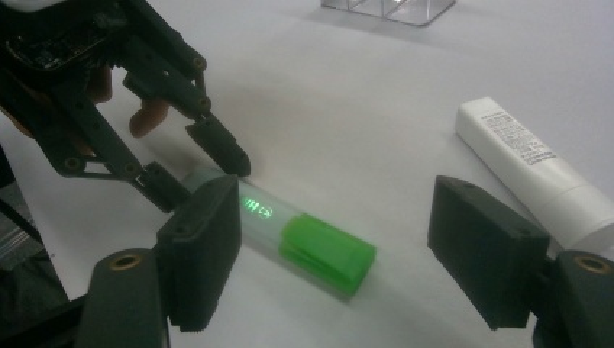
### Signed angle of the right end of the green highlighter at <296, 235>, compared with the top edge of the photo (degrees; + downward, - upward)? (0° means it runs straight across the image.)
31

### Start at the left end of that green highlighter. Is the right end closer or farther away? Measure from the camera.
Closer.

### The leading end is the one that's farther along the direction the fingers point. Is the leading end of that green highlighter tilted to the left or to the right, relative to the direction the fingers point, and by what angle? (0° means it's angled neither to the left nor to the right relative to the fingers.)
52 deg left.

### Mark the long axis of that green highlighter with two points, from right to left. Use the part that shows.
<364, 276> and <230, 196>

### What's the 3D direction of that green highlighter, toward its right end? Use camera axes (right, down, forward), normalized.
[0.78, 0.35, -0.52]

